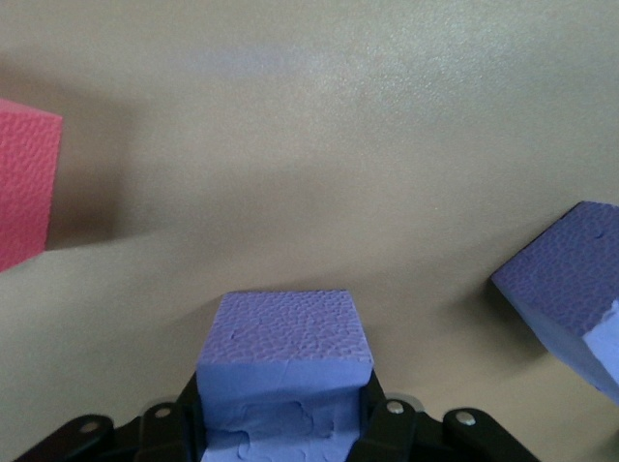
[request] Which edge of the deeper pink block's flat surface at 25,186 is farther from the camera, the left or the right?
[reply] right
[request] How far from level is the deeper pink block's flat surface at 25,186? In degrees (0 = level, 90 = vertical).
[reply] 90°
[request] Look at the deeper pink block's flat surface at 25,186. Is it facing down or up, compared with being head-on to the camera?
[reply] down
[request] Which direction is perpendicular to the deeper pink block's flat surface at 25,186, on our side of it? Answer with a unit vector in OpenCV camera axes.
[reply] x=0.96, y=0.26, z=0.12
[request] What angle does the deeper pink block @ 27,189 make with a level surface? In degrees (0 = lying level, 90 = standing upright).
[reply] 2°
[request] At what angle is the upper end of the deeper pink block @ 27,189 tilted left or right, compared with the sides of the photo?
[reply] 5° right
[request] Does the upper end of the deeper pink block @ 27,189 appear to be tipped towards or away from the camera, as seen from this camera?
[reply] towards
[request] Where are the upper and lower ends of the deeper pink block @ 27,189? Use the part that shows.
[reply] 35,107 and 19,270
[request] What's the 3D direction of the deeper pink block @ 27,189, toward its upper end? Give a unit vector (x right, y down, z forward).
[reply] x=0.28, y=-0.93, z=-0.24
